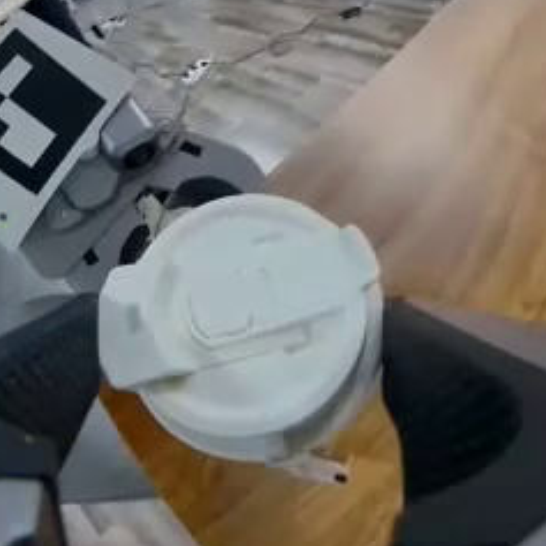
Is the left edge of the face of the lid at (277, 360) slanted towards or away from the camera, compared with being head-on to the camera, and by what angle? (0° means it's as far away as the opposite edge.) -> 2 degrees away from the camera
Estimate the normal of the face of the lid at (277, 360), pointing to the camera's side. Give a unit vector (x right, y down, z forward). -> [-0.05, -0.24, -0.97]
